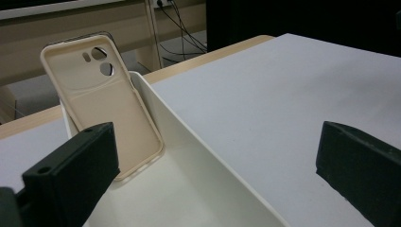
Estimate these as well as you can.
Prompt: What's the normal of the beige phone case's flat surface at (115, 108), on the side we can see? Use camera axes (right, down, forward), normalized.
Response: [0.52, -0.12, -0.84]

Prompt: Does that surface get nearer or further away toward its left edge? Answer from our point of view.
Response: Nearer

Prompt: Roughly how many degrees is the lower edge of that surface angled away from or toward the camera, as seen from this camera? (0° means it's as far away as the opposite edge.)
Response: Toward the camera by 9 degrees

